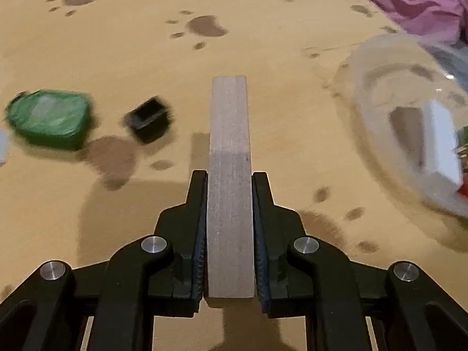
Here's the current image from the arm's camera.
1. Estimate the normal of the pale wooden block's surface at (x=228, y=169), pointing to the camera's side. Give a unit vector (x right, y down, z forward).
x=-0.06, y=-0.51, z=-0.86
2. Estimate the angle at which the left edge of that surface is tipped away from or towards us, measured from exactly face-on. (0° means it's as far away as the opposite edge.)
5° away from us
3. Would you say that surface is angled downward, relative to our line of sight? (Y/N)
N
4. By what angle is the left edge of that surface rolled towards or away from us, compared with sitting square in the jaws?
5° away from us
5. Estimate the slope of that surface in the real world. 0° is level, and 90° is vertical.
11°
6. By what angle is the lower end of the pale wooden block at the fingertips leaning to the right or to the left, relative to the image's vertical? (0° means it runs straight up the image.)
1° to the right
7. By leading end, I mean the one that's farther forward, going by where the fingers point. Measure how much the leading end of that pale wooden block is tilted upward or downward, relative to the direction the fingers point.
31° upward
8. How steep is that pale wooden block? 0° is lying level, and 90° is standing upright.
2°
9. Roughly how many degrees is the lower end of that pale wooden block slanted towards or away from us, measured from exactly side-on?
32° towards us
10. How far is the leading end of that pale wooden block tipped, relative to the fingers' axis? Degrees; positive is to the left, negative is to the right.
0
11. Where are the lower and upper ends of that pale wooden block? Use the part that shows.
(x=230, y=298) and (x=228, y=76)
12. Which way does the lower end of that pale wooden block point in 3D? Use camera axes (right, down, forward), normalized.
x=0.02, y=0.86, z=-0.50
